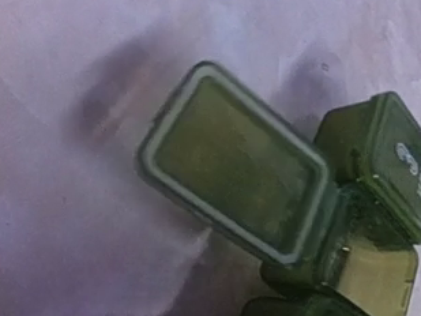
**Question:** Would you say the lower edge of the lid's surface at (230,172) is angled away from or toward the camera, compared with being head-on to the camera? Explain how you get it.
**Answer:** Normal (right, down, forward): (0.49, -0.22, -0.85)
Result: toward

